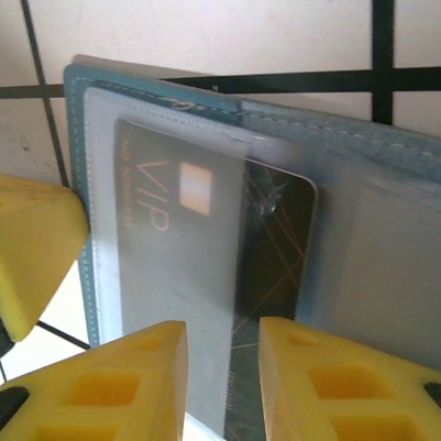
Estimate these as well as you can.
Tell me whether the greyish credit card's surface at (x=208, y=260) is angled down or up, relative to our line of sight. Down.
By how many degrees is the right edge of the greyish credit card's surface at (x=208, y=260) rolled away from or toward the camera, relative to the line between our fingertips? 38 deg toward.
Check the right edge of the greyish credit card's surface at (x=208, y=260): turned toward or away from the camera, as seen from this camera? Toward.
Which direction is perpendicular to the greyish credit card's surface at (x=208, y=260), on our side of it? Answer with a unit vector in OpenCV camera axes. (-0.61, 0.35, -0.71)
